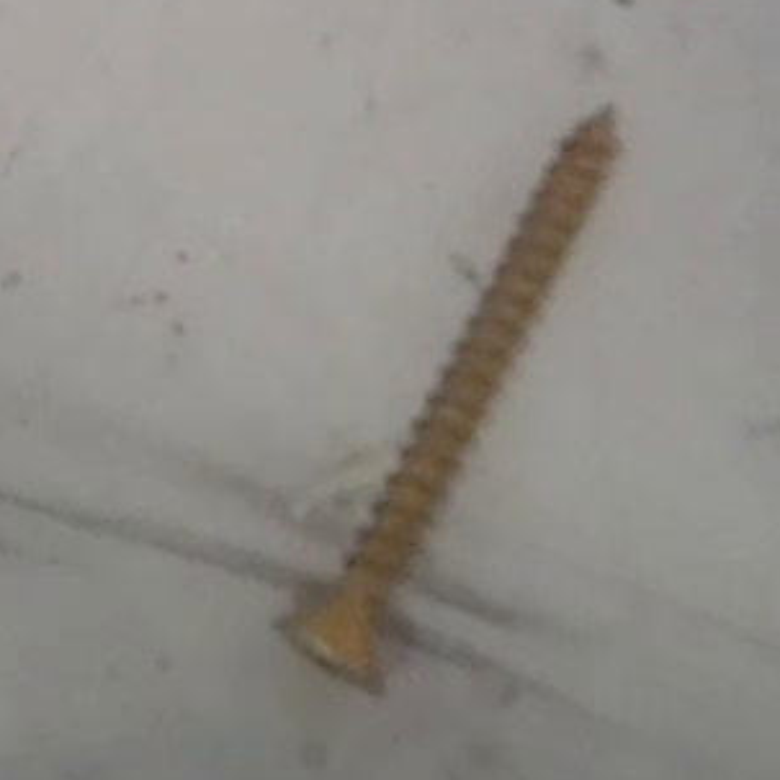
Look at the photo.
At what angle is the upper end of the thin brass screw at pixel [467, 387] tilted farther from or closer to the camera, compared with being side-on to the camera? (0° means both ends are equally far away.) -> 16 degrees farther
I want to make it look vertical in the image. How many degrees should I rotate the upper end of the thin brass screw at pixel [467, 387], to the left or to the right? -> turn it 27 degrees left
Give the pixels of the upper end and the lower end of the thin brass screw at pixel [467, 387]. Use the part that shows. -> [609, 108] and [325, 666]
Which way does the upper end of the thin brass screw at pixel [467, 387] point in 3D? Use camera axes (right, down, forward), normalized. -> x=0.47, y=-0.85, z=0.25
